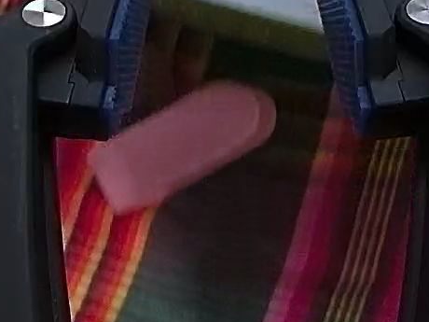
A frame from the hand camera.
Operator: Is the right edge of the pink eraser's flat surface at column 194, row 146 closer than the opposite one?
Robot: yes
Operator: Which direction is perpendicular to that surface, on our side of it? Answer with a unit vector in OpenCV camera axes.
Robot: x=-0.20, y=0.07, z=-0.98
